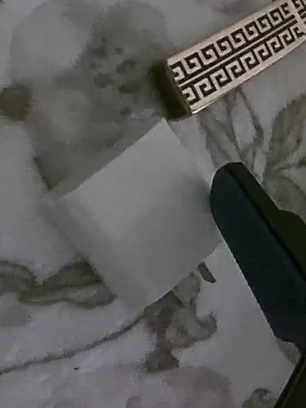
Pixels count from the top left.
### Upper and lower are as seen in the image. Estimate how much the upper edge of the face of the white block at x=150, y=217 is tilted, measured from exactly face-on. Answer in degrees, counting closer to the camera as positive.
7

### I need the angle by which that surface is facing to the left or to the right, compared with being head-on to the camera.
To the right by 23°.

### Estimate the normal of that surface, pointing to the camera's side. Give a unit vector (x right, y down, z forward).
[0.39, 0.08, -0.92]

